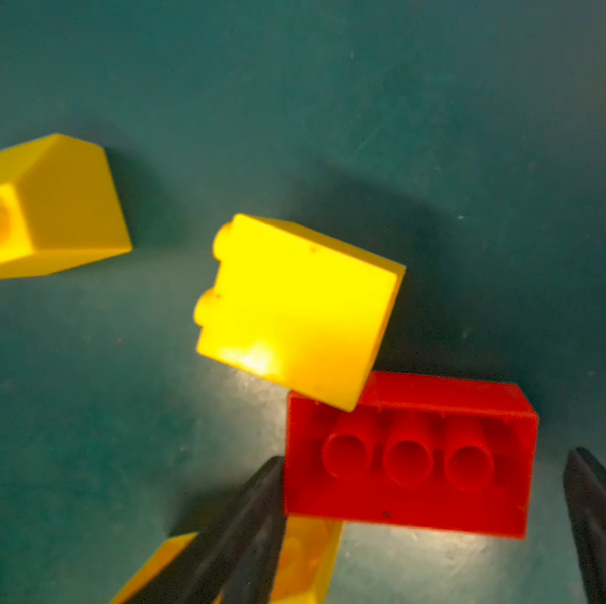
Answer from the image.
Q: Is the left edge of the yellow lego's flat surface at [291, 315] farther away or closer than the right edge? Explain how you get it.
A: Normal (right, down, forward): (-0.32, 0.14, -0.94)
Result: Farther away
